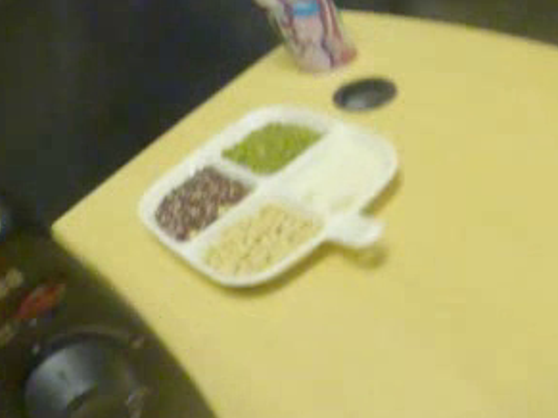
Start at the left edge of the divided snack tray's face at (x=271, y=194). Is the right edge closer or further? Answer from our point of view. closer
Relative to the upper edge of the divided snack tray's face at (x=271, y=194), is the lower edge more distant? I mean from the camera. nope
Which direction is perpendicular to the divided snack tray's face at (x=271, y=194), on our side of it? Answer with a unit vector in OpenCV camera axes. [-0.33, -0.71, -0.62]
